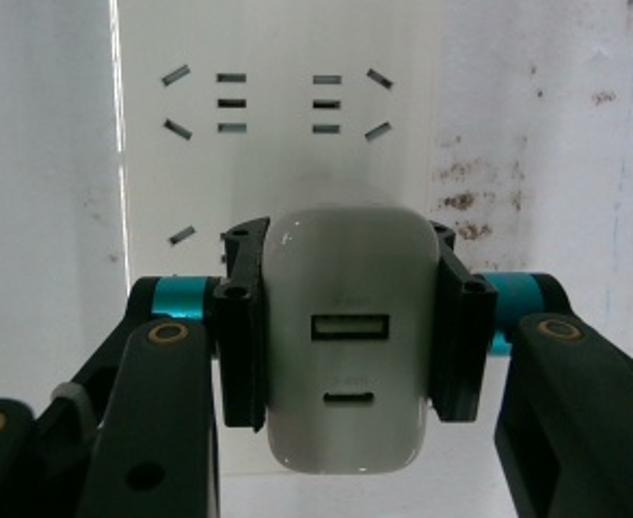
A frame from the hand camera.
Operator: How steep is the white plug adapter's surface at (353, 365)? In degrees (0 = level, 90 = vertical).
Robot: 3 degrees
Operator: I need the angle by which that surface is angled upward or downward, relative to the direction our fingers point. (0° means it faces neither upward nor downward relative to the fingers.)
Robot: 6 degrees up
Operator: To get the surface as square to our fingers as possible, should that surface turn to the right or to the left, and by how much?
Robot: turn it 1 degree left
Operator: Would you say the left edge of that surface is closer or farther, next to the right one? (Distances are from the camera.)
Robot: closer
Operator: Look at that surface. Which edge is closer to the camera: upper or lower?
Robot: upper
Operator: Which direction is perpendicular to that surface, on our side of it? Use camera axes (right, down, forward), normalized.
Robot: (0.08, 0.21, -0.97)
